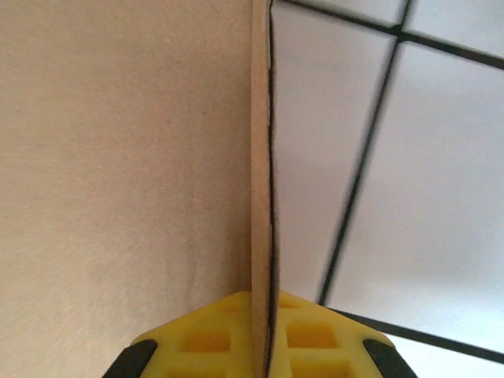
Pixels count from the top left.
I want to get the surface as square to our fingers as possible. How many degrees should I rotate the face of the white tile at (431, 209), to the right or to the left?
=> 0°
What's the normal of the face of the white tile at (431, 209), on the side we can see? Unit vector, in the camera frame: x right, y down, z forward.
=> (-0.01, 0.05, -1.00)
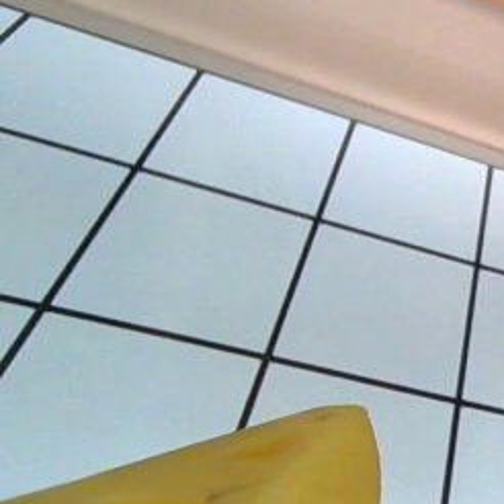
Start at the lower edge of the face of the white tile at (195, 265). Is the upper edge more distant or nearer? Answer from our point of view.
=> more distant
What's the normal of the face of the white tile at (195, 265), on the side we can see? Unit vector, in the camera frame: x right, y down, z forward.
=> (0.15, -0.63, -0.76)
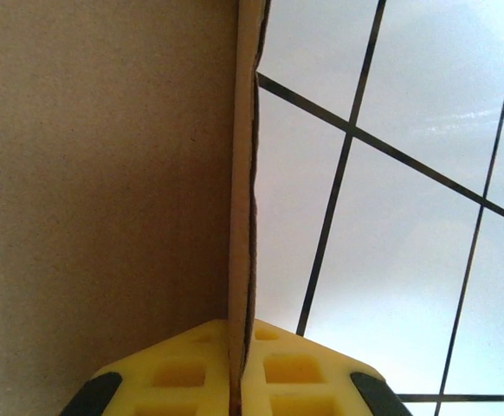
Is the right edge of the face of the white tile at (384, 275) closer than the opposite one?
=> nope
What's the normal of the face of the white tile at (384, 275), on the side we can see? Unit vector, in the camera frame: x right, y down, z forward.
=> (0.53, 0.06, -0.85)
